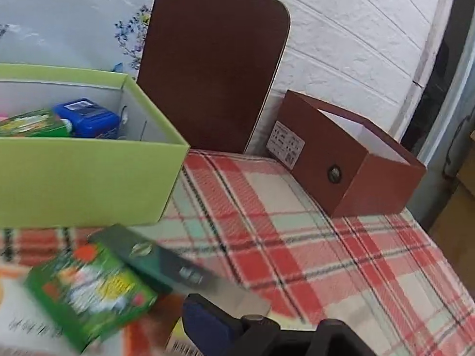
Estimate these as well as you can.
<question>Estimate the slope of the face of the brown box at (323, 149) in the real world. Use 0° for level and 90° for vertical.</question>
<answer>90 degrees</answer>
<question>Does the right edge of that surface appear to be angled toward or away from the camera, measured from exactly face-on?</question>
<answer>Toward</answer>
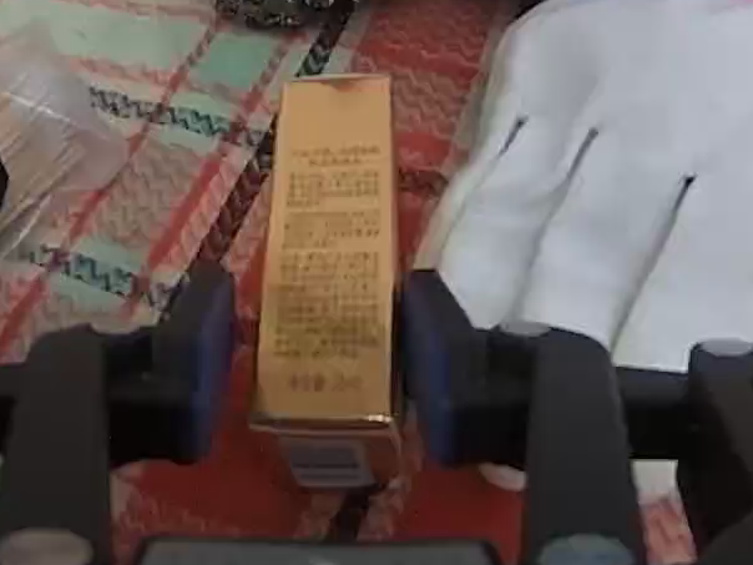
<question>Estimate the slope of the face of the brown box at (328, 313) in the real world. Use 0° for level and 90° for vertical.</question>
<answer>3 degrees</answer>
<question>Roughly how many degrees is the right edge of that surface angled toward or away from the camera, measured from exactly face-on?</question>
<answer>9 degrees toward</answer>
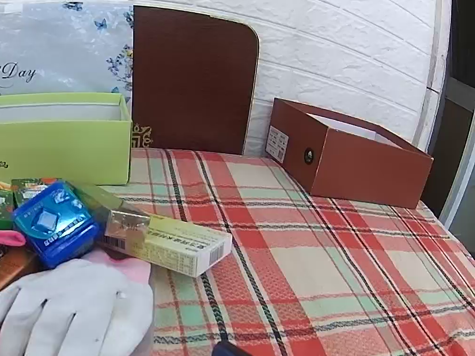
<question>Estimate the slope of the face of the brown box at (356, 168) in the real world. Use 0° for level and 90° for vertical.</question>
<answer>90 degrees</answer>
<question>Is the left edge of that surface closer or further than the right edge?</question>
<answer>Closer</answer>
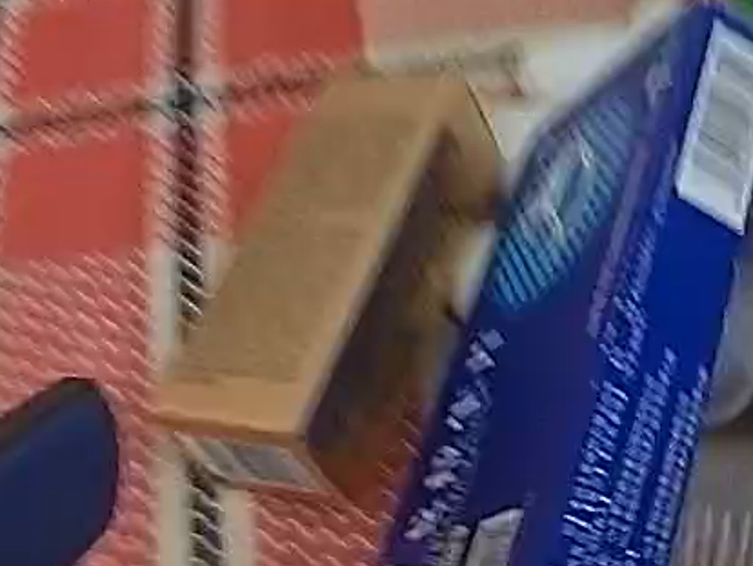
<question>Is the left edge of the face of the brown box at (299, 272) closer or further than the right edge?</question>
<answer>Further</answer>
